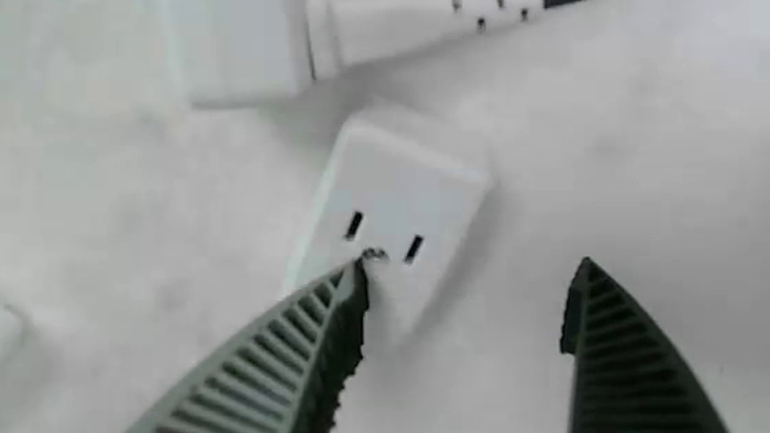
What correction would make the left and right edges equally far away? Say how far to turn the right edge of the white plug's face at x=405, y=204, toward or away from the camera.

turn it toward the camera by 3°

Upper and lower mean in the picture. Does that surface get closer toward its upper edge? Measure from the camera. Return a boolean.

true

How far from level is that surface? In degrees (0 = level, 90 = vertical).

1°

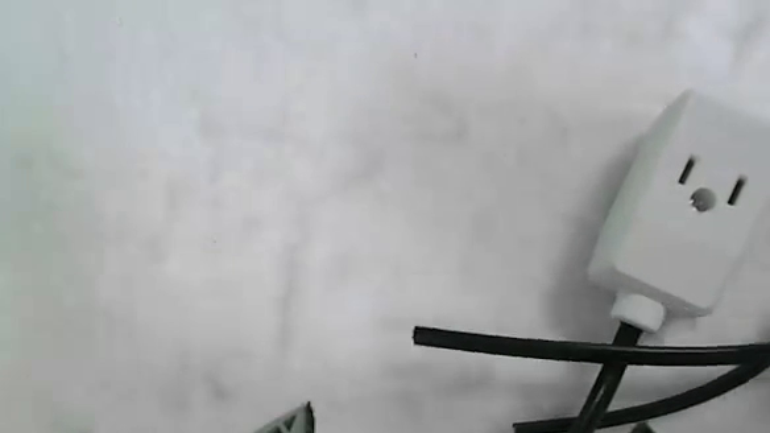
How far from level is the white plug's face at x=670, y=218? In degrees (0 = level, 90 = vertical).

4°

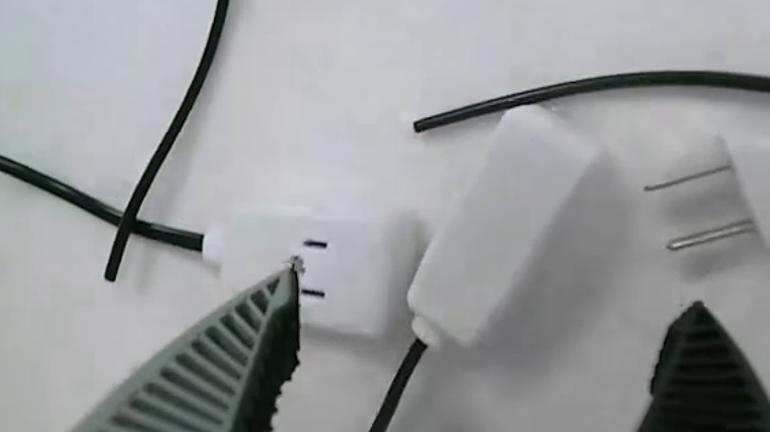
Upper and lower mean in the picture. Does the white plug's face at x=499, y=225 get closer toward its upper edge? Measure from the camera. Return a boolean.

true

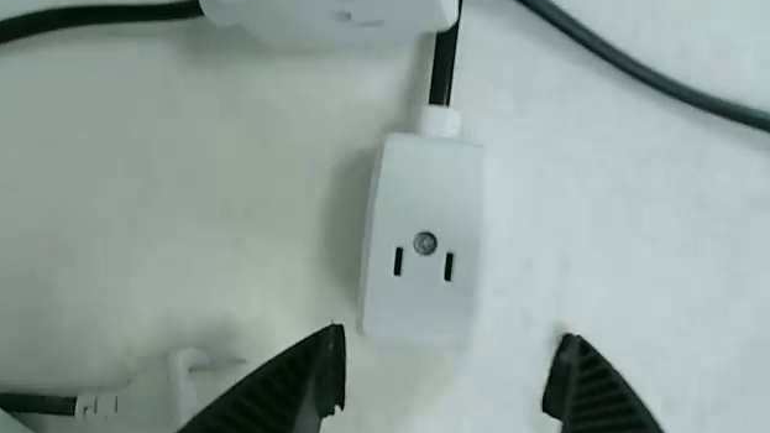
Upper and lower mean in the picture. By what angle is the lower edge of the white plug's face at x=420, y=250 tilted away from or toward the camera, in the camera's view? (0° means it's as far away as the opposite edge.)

away by 7°

